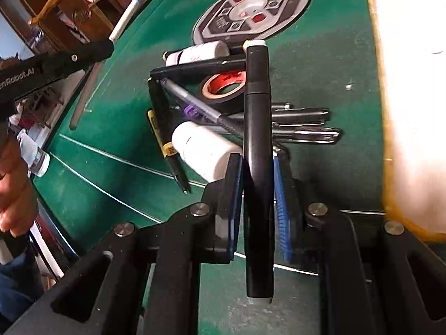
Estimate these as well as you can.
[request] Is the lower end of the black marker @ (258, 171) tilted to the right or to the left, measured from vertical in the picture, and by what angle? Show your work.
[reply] Ends: lower (260, 299); upper (257, 40)
Result: to the right by 1 deg
